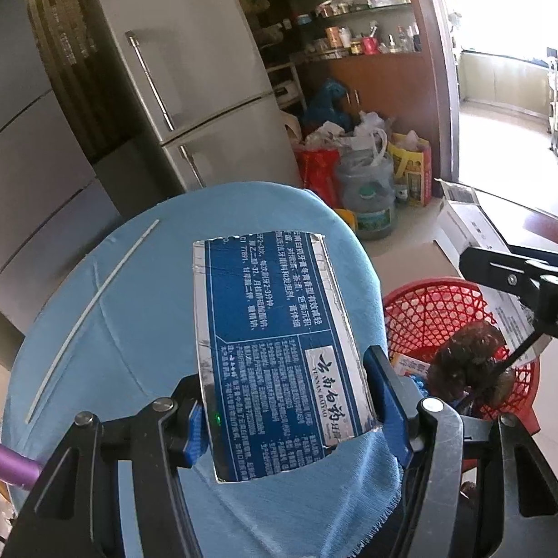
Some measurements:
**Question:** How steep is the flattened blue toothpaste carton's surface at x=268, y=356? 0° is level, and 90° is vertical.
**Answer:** 26°

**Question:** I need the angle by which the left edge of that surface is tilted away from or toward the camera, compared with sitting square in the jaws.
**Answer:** Toward the camera by 6°

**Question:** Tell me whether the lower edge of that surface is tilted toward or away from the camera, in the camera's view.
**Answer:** Toward the camera

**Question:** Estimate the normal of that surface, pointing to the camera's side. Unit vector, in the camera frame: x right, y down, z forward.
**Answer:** (0.07, -0.49, -0.87)

